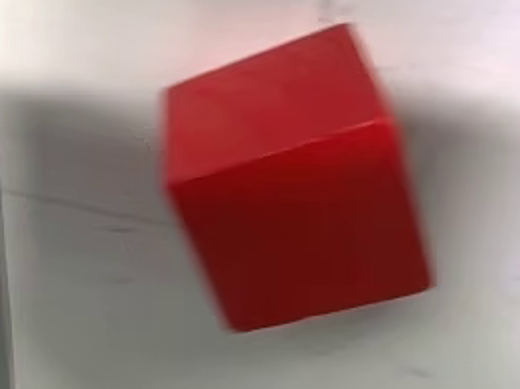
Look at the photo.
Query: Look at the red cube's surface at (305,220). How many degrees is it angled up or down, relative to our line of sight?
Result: 38° down
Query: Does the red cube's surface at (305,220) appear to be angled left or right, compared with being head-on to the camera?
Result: right
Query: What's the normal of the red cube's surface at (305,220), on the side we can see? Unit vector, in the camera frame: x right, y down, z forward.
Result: x=0.14, y=0.58, z=-0.80
